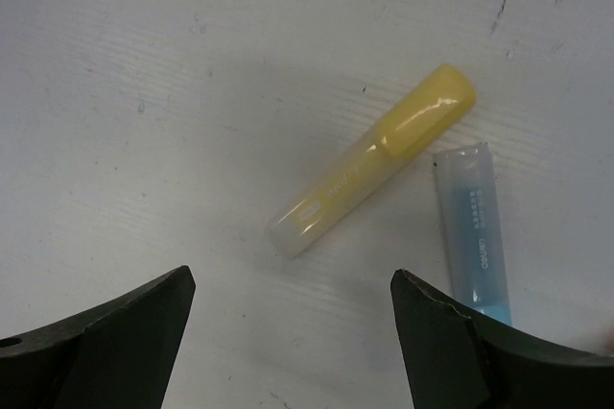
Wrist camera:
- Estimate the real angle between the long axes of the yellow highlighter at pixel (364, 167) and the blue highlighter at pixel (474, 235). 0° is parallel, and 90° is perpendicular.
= 61 degrees
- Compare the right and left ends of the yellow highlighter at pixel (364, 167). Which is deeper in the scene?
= Left
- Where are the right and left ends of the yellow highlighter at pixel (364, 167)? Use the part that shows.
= (465, 76) and (275, 247)
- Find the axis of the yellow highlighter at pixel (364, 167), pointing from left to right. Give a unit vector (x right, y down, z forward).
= (0.70, -0.64, -0.32)
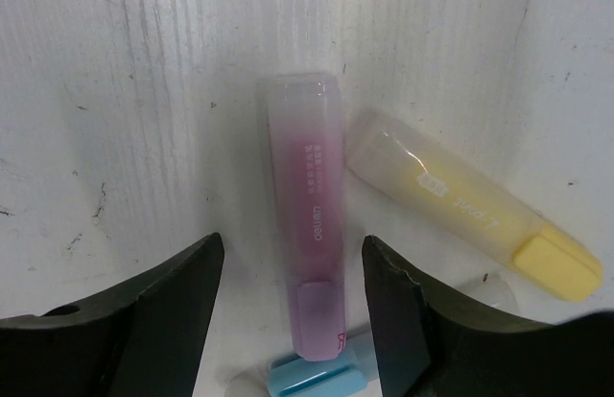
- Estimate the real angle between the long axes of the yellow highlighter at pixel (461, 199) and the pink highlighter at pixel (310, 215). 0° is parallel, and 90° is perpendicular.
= 54 degrees
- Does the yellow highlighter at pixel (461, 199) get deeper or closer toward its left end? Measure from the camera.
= Closer
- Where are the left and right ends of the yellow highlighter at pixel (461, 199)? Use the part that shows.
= (351, 128) and (596, 288)
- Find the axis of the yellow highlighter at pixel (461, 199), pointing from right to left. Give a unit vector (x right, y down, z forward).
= (-0.85, -0.50, -0.19)
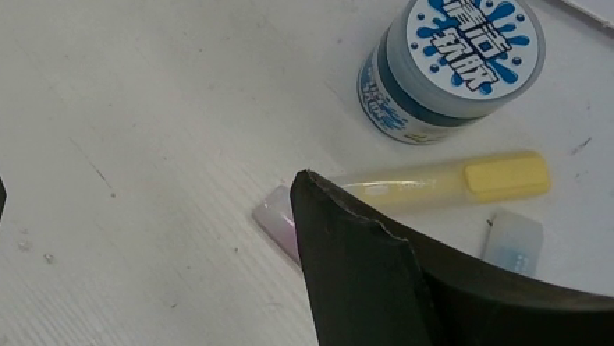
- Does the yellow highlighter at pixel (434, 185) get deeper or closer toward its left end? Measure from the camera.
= Closer
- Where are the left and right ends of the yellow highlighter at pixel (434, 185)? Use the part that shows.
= (335, 196) and (549, 174)
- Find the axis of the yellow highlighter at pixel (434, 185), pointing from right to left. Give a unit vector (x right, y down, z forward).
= (-0.99, 0.12, -0.11)
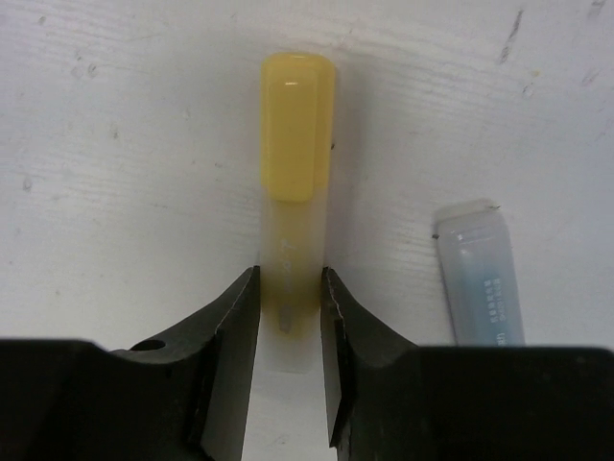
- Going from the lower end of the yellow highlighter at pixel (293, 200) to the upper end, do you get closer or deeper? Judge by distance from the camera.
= Closer
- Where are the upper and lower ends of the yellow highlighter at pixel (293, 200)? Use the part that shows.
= (301, 53) and (287, 339)
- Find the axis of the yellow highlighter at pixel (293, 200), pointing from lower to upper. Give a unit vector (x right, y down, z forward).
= (0.06, -0.93, -0.37)
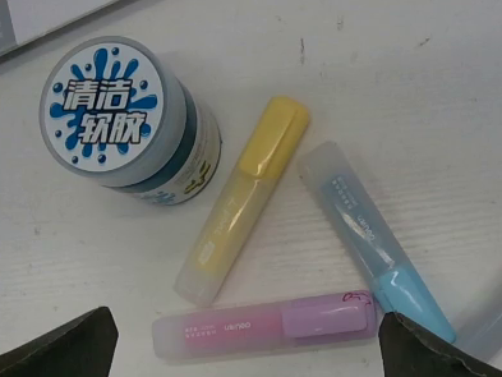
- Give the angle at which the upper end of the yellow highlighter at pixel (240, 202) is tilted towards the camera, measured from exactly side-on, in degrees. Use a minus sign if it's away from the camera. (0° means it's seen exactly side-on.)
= 2
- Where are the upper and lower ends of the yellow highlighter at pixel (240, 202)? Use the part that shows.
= (295, 100) and (188, 300)
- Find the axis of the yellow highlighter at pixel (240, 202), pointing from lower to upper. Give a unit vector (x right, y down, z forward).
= (0.48, -0.88, 0.00)
